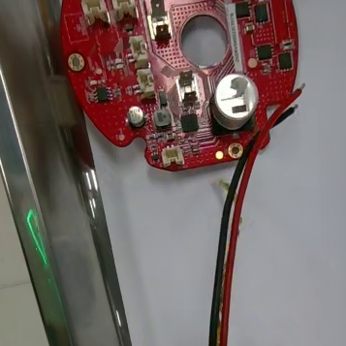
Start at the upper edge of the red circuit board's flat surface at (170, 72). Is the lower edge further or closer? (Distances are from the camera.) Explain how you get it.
Normal (right, down, forward): [-0.01, -0.14, -0.99]
Result: closer
